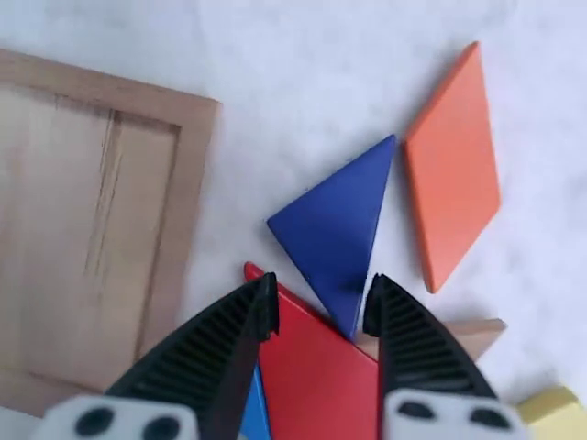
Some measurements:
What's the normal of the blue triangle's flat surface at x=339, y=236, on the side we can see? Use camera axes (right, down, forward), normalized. x=-0.12, y=0.18, z=-0.98
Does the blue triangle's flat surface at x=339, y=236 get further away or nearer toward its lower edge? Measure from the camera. further away
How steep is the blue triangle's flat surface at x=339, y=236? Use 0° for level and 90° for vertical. 2 degrees
